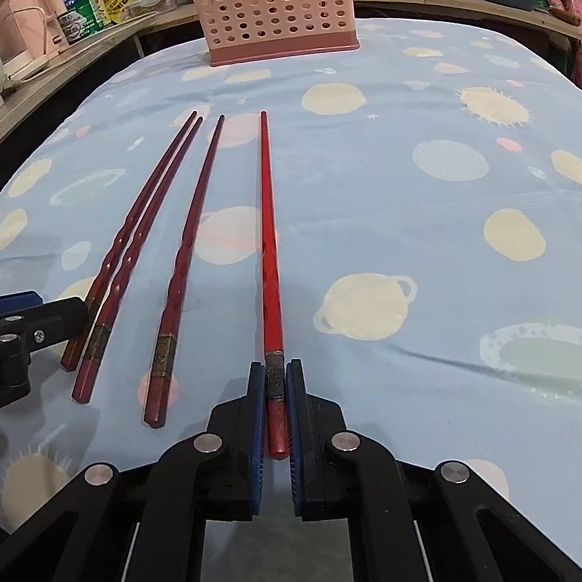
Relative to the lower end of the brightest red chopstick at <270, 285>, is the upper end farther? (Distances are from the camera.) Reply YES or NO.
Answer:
YES
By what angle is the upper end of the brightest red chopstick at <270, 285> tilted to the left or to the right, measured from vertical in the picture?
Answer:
3° left
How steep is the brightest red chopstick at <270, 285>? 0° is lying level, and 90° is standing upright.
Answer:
2°
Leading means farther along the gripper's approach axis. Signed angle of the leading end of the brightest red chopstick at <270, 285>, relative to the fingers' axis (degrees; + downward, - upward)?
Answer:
-37
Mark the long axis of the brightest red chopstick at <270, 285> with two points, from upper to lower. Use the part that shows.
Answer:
<263, 111> and <279, 460>
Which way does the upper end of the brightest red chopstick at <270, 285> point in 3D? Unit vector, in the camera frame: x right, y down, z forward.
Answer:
x=-0.07, y=-0.80, z=0.60
